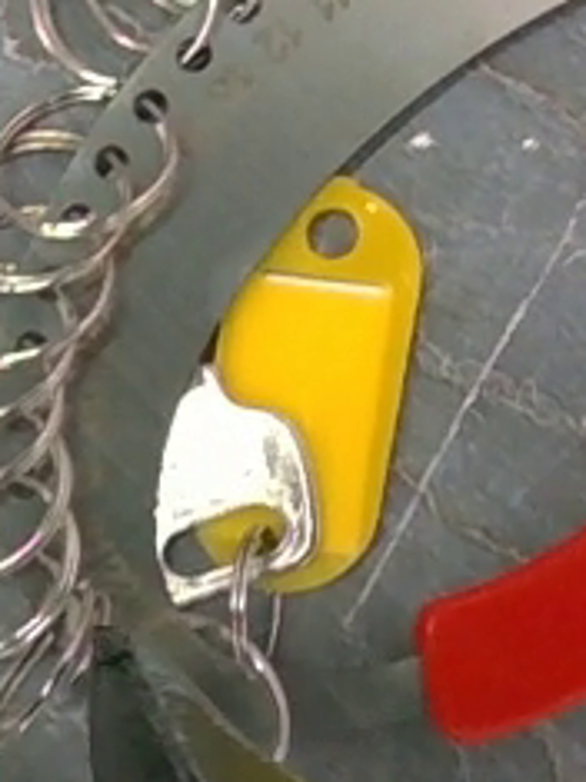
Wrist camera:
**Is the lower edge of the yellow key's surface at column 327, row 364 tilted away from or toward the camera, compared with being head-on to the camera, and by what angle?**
Toward the camera by 7°.

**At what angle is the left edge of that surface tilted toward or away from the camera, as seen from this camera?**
Toward the camera by 4°.

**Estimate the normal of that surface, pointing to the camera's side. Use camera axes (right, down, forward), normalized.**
(0.05, -0.10, -0.99)

